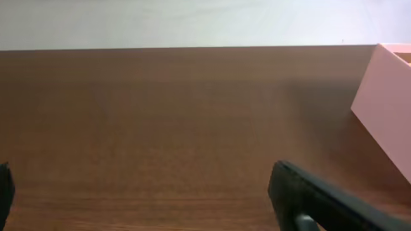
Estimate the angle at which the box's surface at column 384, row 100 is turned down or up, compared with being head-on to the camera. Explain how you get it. Normal (right, down, forward): (-1.00, -0.05, -0.03)
Result: 3° up.
